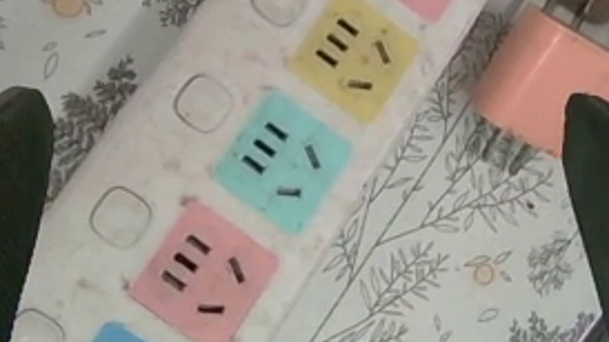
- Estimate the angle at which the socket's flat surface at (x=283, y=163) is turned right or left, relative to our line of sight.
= right by 14 deg
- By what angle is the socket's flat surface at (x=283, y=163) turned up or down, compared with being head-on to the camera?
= 0 deg
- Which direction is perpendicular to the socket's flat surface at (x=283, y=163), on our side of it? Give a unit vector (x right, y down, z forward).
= x=0.26, y=0.00, z=-0.97
